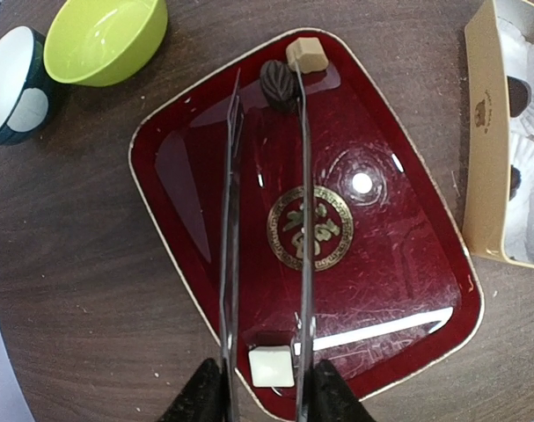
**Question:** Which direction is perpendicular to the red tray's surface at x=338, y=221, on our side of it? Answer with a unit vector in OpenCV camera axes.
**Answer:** x=-0.15, y=-0.02, z=-0.99

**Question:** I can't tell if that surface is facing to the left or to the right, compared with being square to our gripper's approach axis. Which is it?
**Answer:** To the left.

